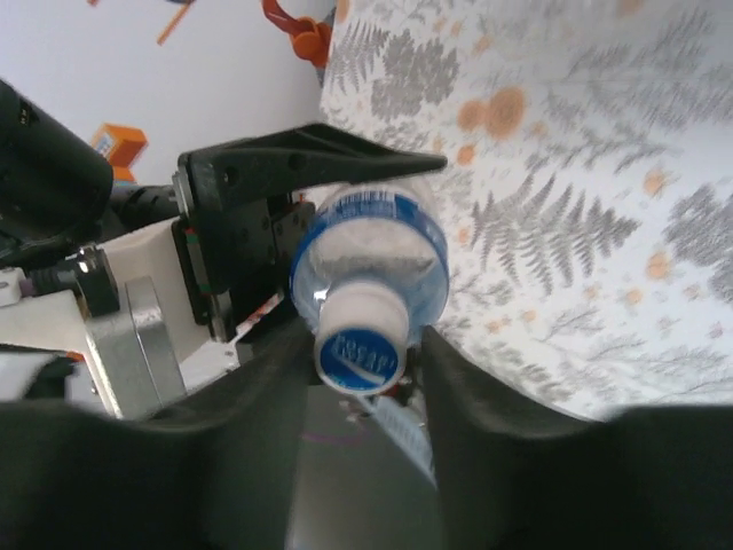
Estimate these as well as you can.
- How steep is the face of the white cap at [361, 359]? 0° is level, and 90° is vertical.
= 47°
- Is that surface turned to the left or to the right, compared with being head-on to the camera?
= left
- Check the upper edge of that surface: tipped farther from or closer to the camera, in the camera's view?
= closer
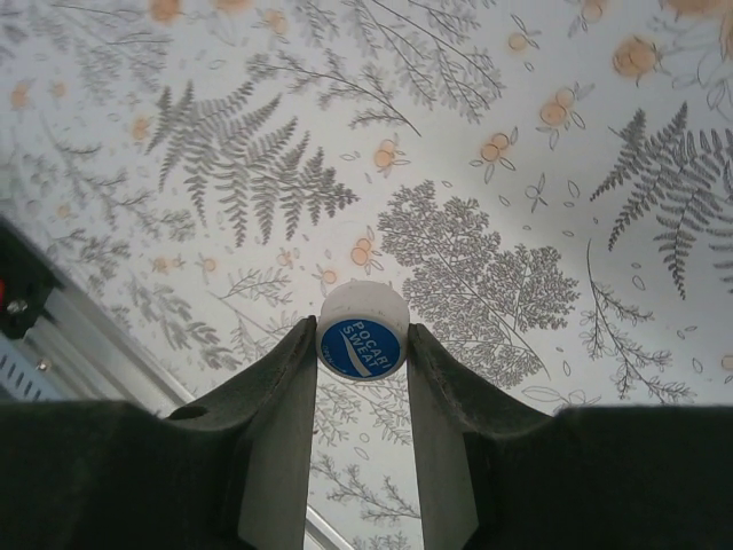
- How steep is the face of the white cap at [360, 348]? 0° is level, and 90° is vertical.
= 27°
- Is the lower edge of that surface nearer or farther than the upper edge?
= farther
